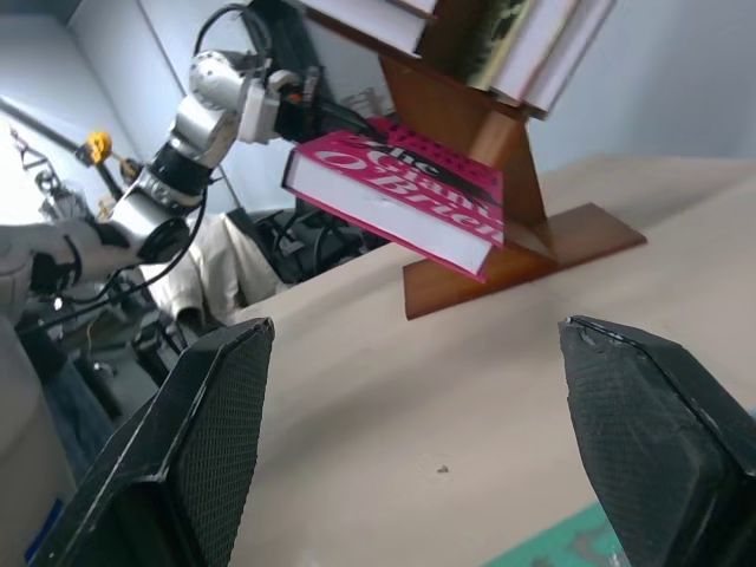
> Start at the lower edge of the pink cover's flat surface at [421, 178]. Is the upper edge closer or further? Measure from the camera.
Further
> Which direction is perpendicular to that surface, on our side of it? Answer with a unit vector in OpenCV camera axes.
(0.34, -0.78, -0.52)
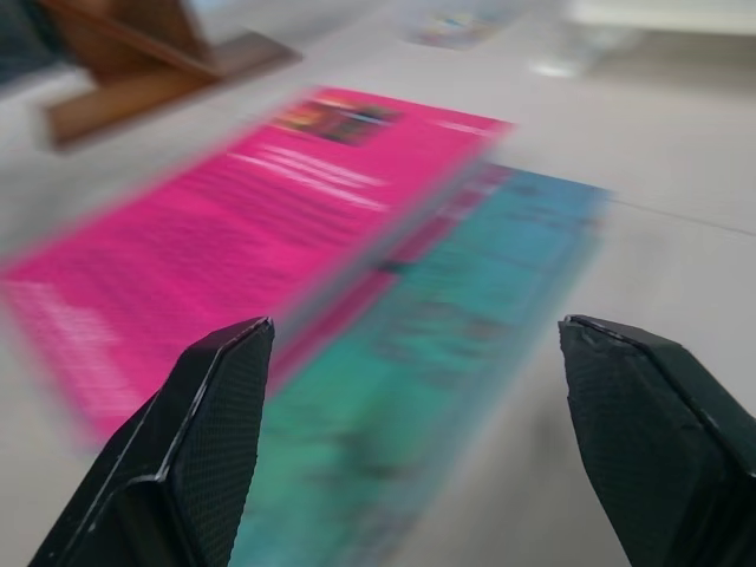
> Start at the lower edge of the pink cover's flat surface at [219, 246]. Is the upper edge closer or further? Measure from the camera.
Further
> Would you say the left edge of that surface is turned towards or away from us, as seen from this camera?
Away
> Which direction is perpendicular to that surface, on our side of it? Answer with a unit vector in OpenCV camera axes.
(-0.19, -0.69, -0.70)
